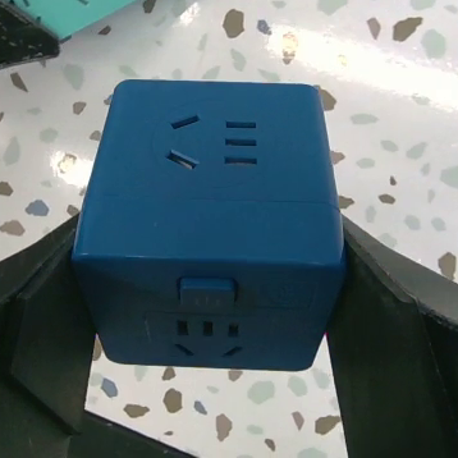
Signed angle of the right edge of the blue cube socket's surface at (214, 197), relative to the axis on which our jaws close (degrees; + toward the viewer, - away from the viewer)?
0
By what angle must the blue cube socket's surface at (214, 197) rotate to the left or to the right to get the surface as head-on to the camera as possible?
0 degrees.
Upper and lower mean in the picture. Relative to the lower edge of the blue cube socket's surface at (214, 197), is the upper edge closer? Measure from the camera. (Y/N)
N
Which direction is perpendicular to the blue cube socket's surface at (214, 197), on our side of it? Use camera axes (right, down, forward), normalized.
[0.02, -0.53, -0.85]
